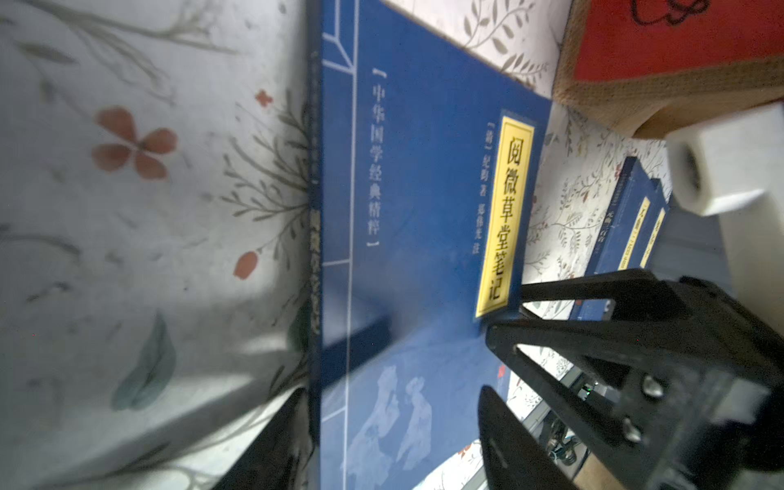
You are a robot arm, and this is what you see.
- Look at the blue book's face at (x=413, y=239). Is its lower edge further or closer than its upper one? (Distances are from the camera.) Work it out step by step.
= Normal (right, down, forward): x=0.61, y=0.22, z=-0.76
Result: further
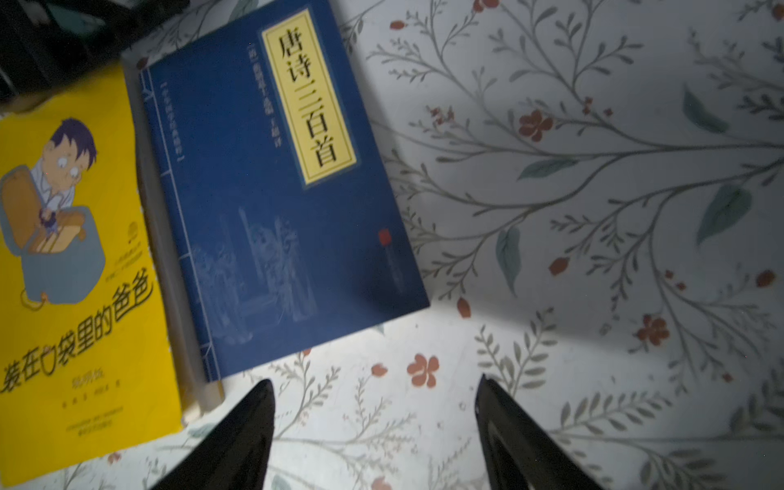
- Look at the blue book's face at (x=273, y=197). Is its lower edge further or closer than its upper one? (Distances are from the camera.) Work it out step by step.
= Normal (right, down, forward): x=-0.13, y=-0.09, z=-0.99
Result: closer
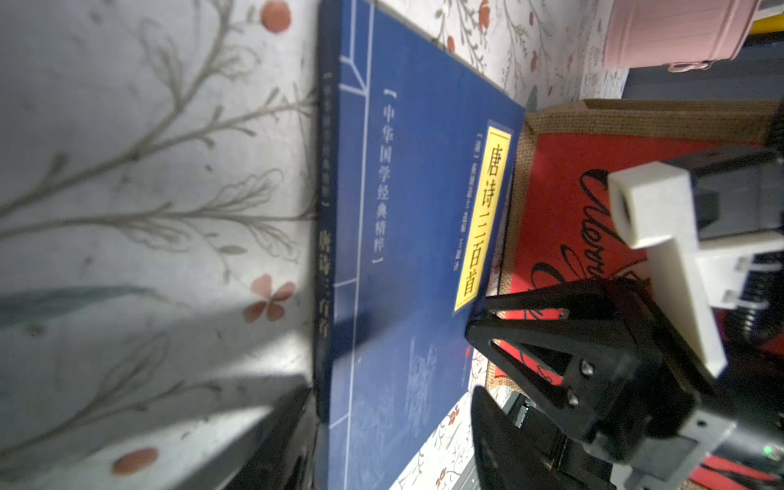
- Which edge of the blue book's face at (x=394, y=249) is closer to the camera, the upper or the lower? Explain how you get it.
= Normal (right, down, forward): x=0.75, y=0.26, z=-0.61
Result: the upper edge
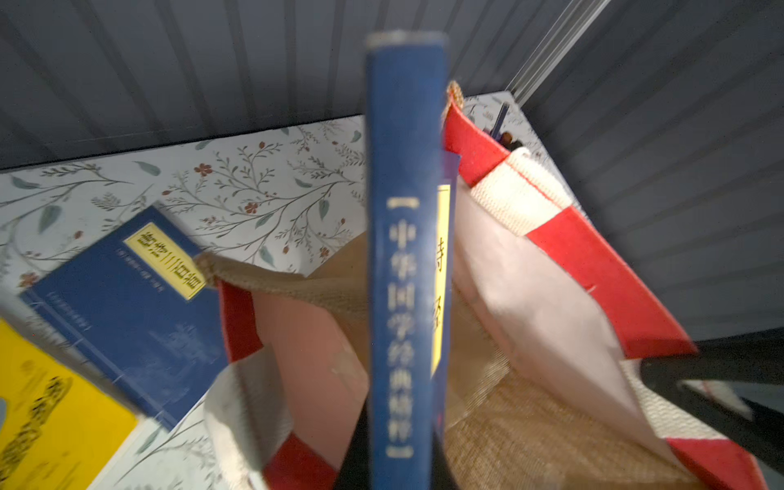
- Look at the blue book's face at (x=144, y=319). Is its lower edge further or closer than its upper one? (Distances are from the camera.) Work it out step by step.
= Normal (right, down, forward): x=0.29, y=-0.34, z=-0.89
Result: closer
